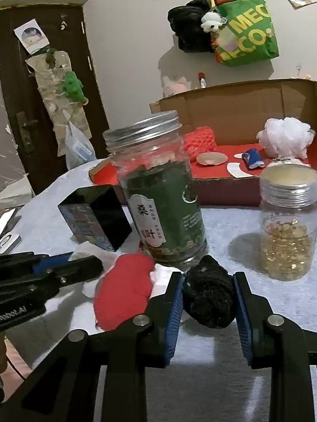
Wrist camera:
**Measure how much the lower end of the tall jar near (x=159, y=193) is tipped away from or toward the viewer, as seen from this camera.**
Away by 22 degrees

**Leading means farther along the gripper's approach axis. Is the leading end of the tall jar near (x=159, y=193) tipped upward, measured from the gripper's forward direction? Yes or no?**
No

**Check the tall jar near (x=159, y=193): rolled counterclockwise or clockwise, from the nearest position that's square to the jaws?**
CCW

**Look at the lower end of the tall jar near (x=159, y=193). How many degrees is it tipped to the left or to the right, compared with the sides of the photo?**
Right by 19 degrees

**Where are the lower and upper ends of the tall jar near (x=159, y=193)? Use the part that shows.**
(x=186, y=265) and (x=135, y=120)

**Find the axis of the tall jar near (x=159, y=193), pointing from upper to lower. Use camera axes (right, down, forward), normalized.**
(0.32, 0.85, 0.41)

